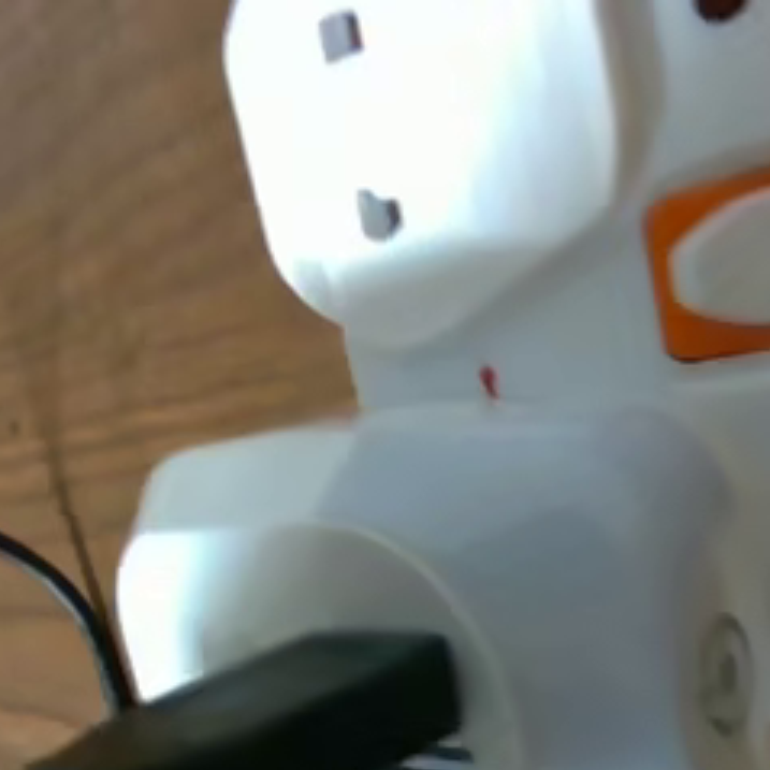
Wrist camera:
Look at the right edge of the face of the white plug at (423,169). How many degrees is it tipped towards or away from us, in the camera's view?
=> 39° towards us
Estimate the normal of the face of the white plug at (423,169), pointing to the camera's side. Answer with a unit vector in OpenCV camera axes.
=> (-0.65, 0.18, -0.74)
